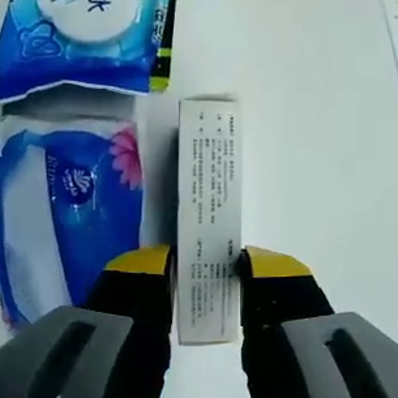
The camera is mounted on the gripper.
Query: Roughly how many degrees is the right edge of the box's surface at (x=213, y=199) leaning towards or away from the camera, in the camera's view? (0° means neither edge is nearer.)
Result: Away from the camera by 4 degrees
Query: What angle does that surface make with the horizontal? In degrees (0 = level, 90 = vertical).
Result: 11 degrees
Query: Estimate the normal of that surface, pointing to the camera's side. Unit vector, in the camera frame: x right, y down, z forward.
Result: [0.02, 0.05, -1.00]
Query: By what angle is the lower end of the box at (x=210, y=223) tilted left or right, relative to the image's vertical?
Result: 0 degrees
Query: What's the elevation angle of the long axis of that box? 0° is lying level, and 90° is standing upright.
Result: 3 degrees
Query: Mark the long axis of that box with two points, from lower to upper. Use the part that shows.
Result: (x=209, y=344) and (x=209, y=99)
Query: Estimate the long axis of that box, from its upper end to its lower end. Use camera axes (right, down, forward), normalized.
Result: [0.00, 1.00, 0.03]
